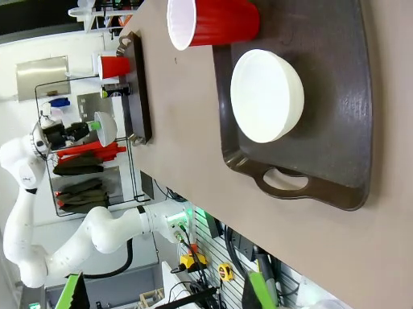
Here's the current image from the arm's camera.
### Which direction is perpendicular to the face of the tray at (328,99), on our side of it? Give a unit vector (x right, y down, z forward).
[-0.88, 0.15, -0.46]

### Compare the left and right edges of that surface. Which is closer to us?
Right

